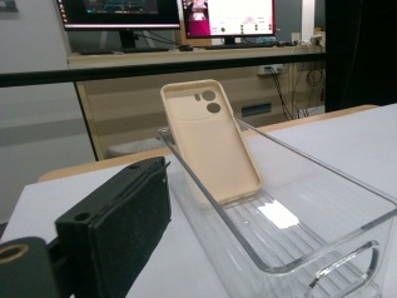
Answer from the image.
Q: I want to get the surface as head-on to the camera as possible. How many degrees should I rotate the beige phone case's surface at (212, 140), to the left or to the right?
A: turn it 6 degrees to the left
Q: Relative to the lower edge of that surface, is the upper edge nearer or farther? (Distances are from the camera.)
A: farther
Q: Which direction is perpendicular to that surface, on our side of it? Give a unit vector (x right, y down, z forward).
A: x=0.05, y=-0.51, z=-0.86
